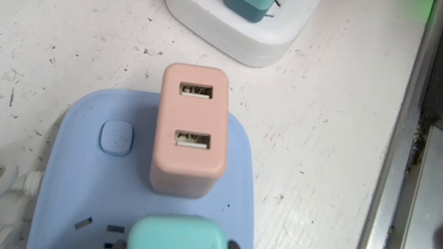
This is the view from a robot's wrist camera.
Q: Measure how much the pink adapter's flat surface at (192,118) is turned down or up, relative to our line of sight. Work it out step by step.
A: Normal (right, down, forward): (0.19, -0.34, -0.92)
Result: 21° up
